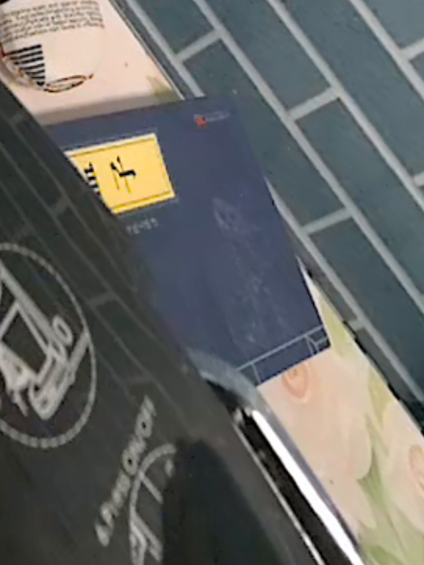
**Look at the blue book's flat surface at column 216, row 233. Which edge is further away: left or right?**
the right edge

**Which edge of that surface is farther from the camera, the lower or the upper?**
the upper edge

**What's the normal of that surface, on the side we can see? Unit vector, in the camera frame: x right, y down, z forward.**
[0.73, -0.30, -0.62]

